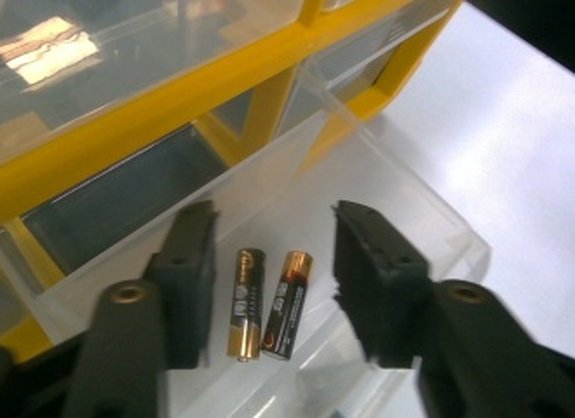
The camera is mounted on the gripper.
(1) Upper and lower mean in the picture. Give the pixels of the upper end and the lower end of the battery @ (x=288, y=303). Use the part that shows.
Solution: (x=302, y=252) and (x=274, y=357)
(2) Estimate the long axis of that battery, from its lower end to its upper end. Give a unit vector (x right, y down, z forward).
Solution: [0.25, -0.82, 0.51]
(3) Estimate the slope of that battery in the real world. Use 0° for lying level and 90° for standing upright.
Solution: 0°
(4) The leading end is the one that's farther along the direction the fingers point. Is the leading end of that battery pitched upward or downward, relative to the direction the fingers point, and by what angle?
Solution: 42° up
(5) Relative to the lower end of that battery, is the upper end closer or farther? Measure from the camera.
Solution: farther
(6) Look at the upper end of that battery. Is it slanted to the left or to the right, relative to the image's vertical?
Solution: right
